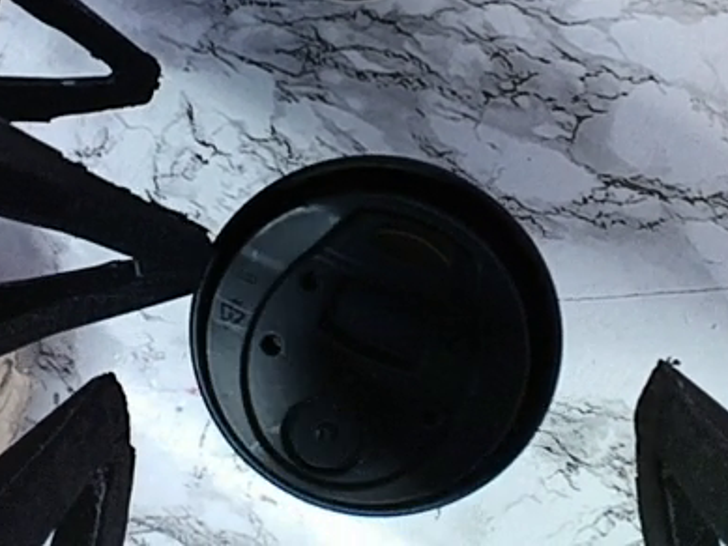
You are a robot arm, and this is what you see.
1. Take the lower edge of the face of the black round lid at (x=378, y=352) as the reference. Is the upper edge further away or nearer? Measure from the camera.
nearer
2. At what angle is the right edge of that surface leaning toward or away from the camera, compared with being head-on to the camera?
toward by 4 degrees
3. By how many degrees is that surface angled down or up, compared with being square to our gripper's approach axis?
up by 37 degrees
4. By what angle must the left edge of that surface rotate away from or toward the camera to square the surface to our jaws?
turn it toward the camera by 4 degrees
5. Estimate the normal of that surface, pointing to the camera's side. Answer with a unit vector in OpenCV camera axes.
[-0.09, 0.09, -0.99]
